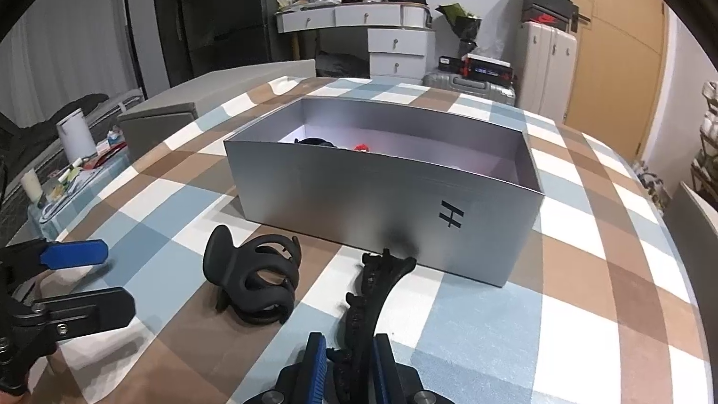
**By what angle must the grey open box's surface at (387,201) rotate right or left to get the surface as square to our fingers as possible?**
Turn it 27° right.

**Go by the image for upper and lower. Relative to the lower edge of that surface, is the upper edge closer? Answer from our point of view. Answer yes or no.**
Yes.

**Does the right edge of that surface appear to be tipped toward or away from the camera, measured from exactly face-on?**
Toward the camera.

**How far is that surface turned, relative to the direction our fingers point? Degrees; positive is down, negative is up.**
33

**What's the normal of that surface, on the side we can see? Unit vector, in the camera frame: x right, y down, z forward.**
[-0.37, 0.53, -0.77]

